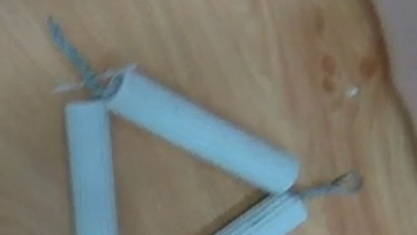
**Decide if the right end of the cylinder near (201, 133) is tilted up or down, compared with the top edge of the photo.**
Down.

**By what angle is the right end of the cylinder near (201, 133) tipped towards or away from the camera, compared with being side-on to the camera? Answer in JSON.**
{"direction": "away", "degrees": 28}

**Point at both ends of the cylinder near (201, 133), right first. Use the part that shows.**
(294, 181) and (114, 89)

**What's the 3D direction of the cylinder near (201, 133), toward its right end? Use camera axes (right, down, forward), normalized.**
[0.77, 0.43, 0.46]

